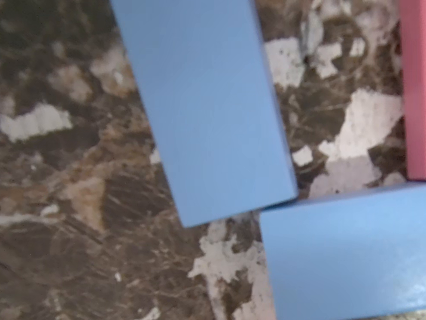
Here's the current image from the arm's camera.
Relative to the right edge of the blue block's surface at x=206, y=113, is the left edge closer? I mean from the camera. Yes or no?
No.

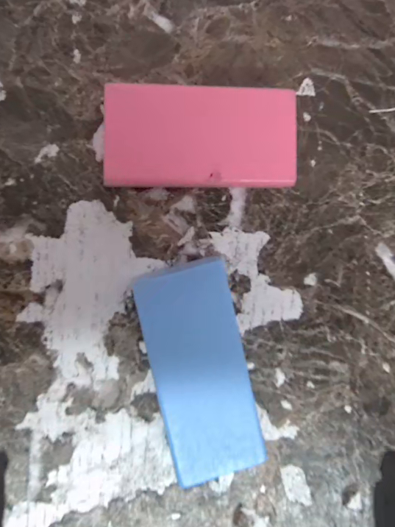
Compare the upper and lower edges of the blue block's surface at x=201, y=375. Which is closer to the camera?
The upper edge.

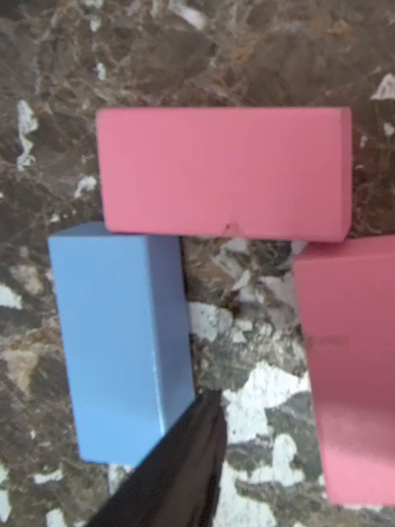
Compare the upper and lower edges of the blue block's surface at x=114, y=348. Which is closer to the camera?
The upper edge.

